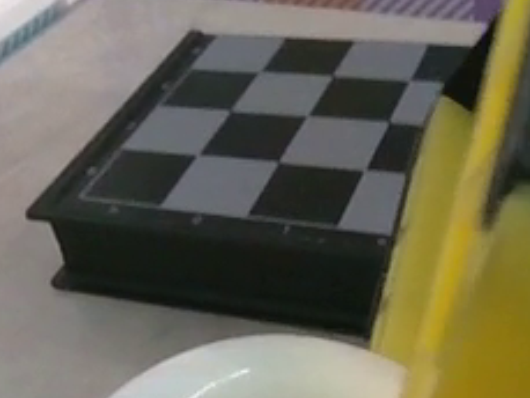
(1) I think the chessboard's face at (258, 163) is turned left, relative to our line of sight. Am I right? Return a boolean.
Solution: true
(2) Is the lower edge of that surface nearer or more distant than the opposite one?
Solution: nearer
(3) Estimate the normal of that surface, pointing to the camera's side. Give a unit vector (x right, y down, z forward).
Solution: x=-0.13, y=-0.82, z=-0.56
